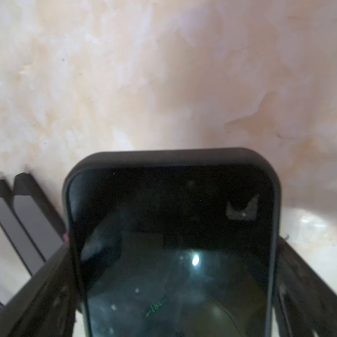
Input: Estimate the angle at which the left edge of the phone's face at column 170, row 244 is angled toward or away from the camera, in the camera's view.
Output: away from the camera by 7°
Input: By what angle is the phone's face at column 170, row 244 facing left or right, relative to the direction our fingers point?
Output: left by 5°
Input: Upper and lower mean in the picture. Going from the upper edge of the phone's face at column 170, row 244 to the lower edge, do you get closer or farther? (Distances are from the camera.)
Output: farther
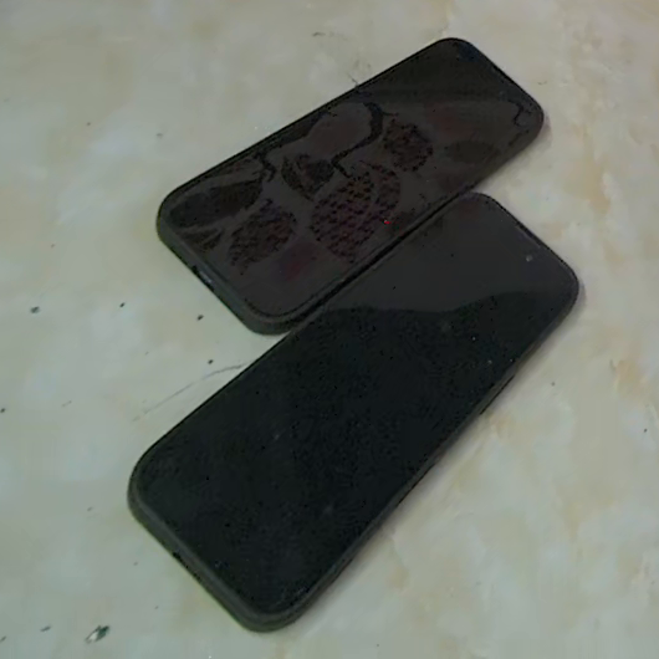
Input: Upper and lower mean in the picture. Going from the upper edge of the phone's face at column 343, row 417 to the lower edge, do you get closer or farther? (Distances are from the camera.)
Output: closer
